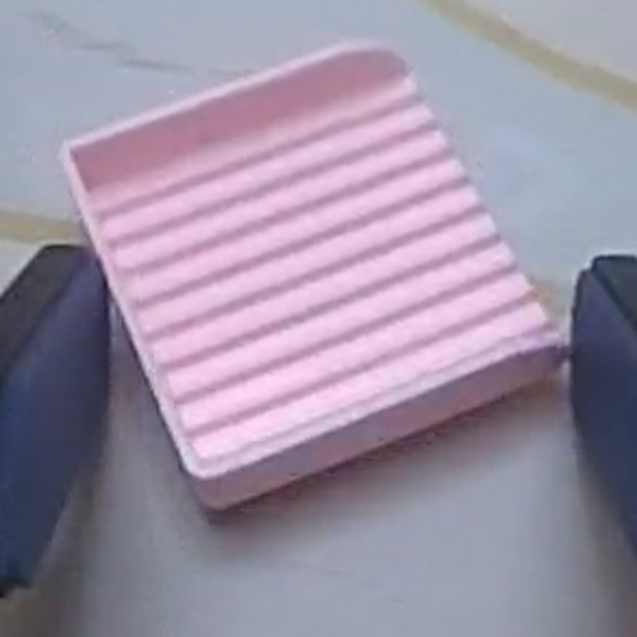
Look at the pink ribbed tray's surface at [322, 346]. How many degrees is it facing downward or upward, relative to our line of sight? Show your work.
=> Normal (right, down, forward): [0.04, 0.08, -1.00]
Result: Down by 5 degrees.
